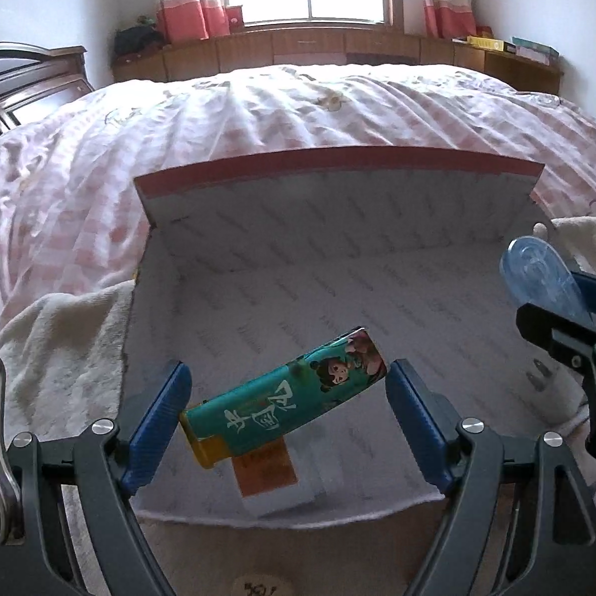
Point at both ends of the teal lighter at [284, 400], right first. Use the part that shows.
[375, 346] and [190, 446]

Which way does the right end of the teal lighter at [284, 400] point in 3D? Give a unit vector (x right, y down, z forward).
x=0.86, y=-0.43, z=0.27

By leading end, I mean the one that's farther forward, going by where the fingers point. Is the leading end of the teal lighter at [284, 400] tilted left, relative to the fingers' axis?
no

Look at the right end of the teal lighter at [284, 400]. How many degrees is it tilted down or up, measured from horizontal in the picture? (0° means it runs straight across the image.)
28° up

